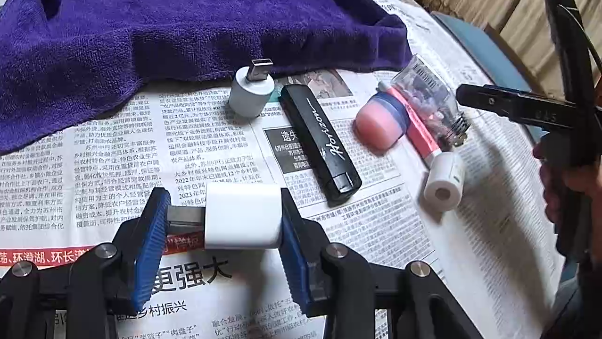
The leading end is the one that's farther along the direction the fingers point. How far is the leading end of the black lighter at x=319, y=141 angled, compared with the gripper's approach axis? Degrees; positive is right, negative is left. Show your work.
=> Ends: upper x=287, y=83; lower x=349, y=199
Axis, lower to upper (right, down, forward): x=-0.40, y=-0.85, z=0.35
Fingers: x=-0.27, y=-0.41, z=0.87
Result: -20
